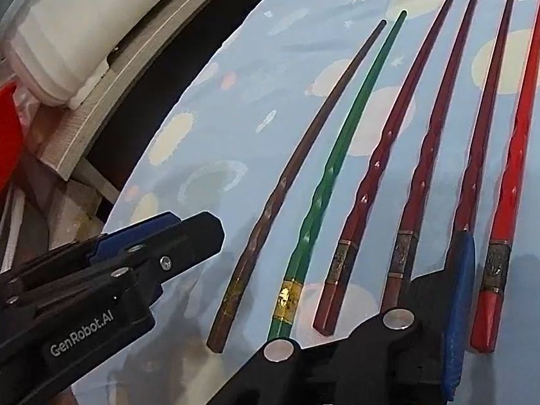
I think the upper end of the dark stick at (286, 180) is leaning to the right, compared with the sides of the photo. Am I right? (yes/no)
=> Yes.
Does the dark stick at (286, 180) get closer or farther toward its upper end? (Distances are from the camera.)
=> Farther.
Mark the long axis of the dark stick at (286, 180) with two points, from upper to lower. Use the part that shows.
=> (385, 20) and (213, 351)
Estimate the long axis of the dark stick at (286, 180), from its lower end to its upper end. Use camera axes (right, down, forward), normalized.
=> x=0.46, y=-0.84, z=0.27
